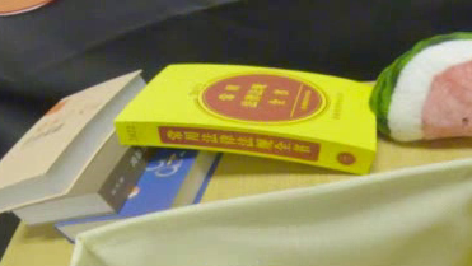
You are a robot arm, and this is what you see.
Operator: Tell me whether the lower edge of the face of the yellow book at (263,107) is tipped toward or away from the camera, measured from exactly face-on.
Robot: Toward the camera.
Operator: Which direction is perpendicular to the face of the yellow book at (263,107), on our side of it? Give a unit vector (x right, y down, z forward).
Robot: (-0.03, -0.80, -0.60)
